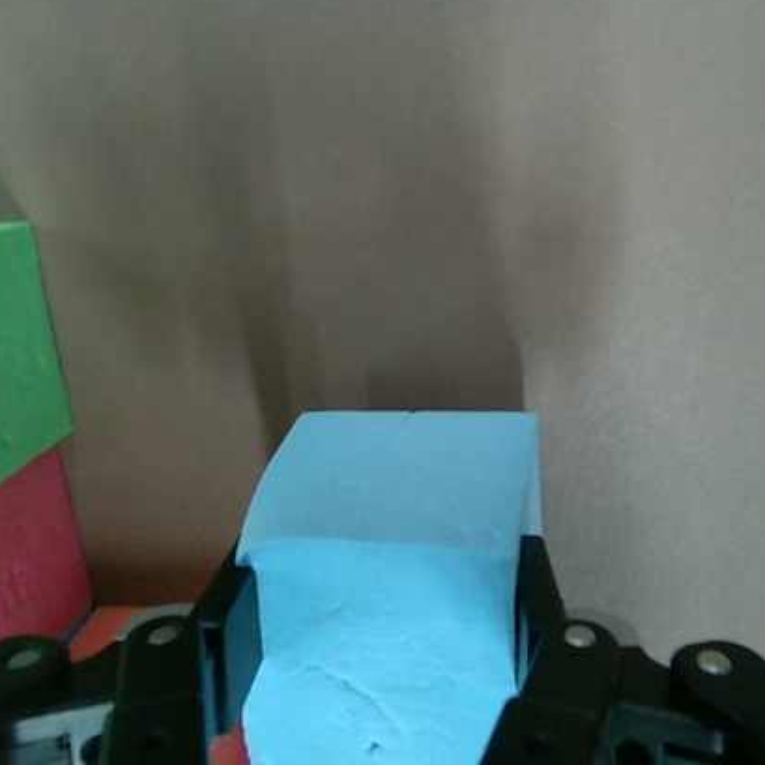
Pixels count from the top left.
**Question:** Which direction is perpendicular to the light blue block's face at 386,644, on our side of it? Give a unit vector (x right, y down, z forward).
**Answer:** [-0.21, 0.31, -0.93]

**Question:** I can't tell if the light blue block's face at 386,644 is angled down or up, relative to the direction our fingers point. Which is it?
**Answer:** Down

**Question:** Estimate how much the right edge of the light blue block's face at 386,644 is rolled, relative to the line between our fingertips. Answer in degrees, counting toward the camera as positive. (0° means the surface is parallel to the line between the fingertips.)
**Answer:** 8

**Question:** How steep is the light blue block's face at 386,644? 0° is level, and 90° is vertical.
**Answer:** 4 degrees

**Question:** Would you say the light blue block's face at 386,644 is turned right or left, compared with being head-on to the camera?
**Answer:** Left

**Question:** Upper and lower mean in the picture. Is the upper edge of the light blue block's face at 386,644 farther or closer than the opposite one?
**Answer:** Closer

